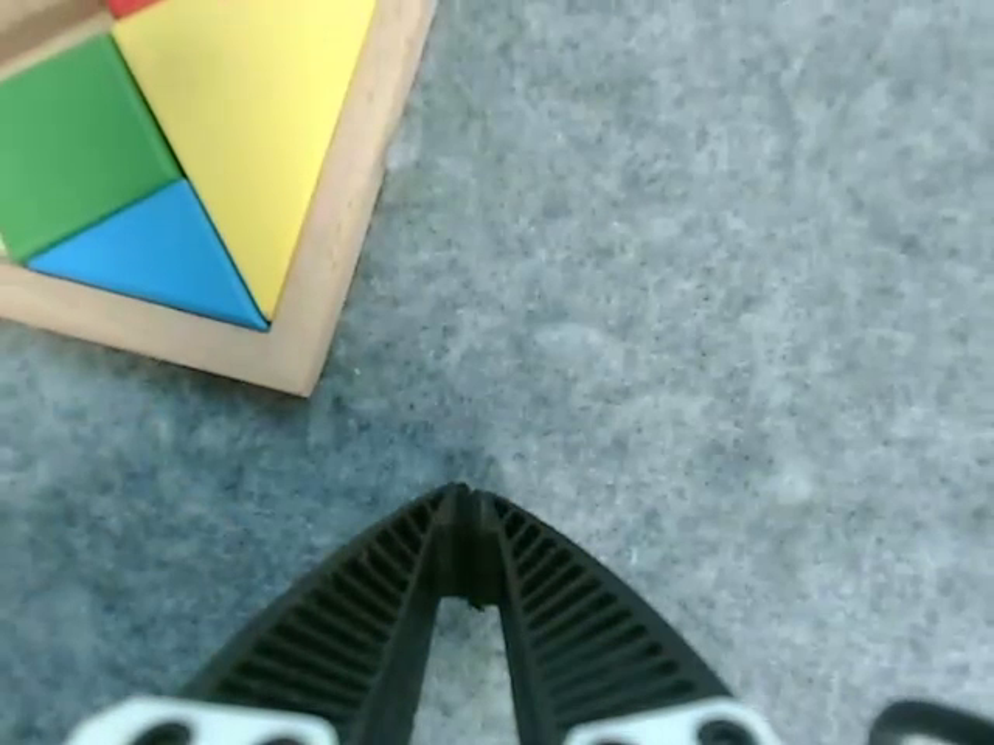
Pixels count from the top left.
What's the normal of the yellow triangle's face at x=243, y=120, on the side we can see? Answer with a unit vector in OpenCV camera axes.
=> [0.03, -0.14, -0.99]
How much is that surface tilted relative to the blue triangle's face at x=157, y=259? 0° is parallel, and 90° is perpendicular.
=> 2 degrees
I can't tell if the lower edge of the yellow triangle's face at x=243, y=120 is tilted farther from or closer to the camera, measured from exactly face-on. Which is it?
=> closer to the camera
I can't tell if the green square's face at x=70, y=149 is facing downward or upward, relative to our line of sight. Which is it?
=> upward
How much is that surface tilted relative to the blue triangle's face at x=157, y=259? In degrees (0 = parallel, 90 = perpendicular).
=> 1 degree
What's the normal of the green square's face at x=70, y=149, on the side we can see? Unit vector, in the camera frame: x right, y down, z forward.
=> [0.00, -0.14, -0.99]
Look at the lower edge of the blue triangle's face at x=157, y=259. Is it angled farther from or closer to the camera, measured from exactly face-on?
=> closer to the camera
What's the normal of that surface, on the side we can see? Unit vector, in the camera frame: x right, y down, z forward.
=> [-0.01, -0.15, -0.99]
